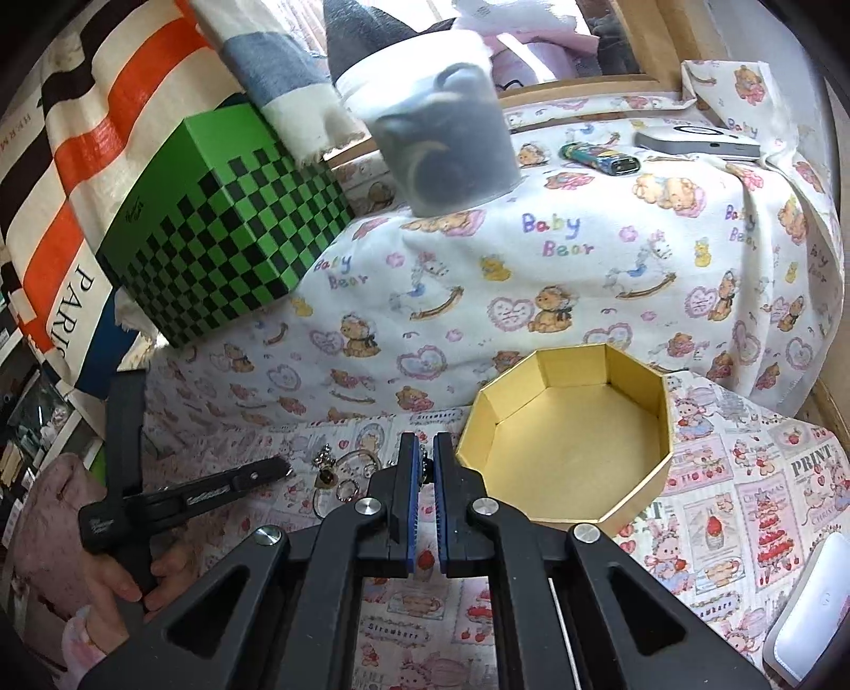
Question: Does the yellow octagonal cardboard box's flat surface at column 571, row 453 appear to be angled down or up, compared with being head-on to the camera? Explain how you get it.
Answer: Normal (right, down, forward): x=-0.43, y=-0.74, z=-0.52
Result: up

